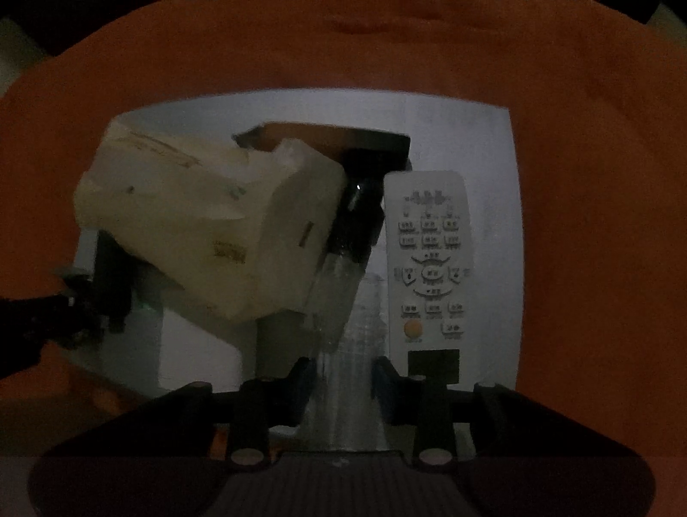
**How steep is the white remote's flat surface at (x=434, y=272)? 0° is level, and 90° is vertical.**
3°

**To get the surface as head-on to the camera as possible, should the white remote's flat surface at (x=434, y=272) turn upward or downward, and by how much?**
turn it 9° down

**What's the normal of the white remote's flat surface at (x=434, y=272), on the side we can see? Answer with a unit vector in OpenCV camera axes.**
[-0.11, -0.19, -0.98]

